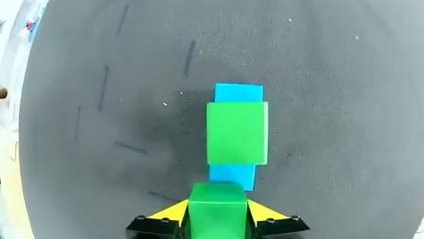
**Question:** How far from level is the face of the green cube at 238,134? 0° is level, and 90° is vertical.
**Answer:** 0 degrees

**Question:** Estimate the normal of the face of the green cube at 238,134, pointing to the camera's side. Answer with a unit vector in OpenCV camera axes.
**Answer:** [-0.12, 0.01, -0.99]

